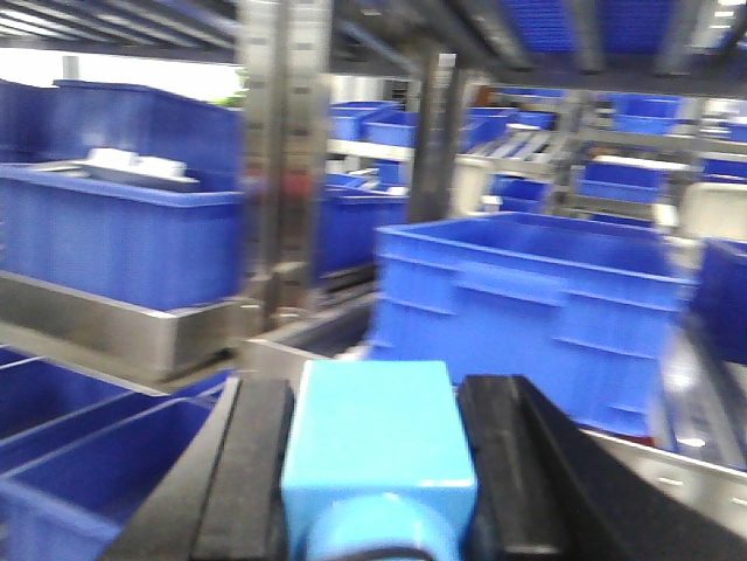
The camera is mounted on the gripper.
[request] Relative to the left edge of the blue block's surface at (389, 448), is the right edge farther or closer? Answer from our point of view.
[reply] Farther
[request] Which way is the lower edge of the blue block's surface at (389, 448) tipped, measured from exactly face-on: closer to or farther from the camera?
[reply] Closer
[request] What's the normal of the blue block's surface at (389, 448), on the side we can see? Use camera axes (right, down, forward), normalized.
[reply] (0.09, -0.90, -0.44)
